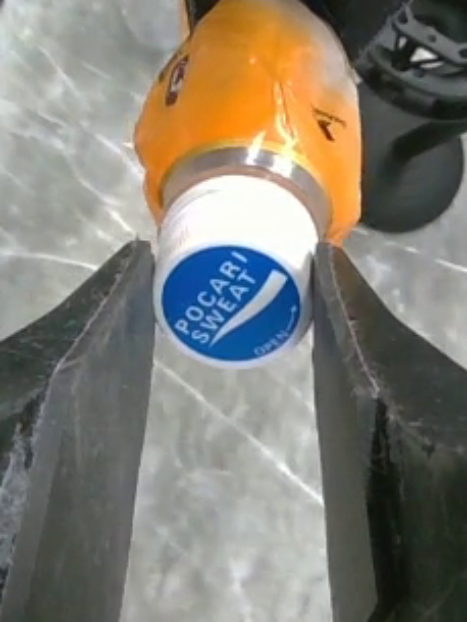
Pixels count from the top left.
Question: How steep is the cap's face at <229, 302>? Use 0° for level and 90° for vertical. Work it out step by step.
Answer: Normal (right, down, forward): [-0.09, 0.59, -0.80]
Up: [0.31, -0.05, -0.95]
Result: 45 deg

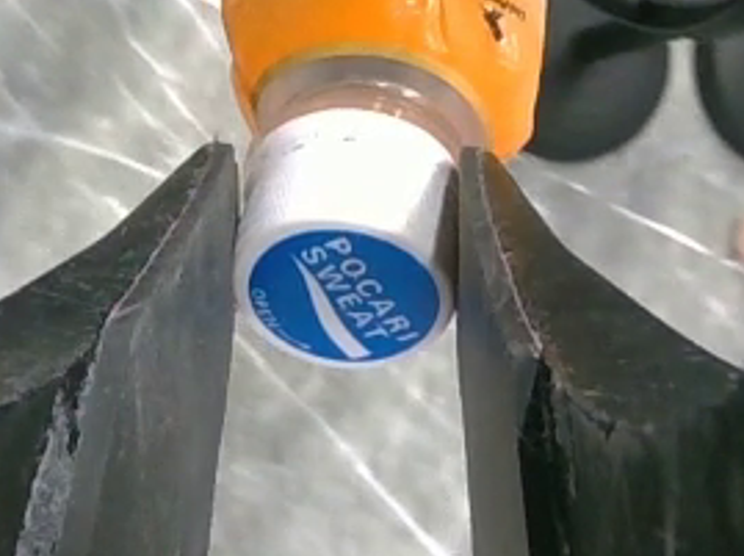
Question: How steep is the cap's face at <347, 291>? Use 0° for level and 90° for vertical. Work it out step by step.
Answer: Normal (right, down, forward): [-0.03, 0.71, -0.70]
Up: [0.35, 0.06, -0.94]
Result: 47 deg

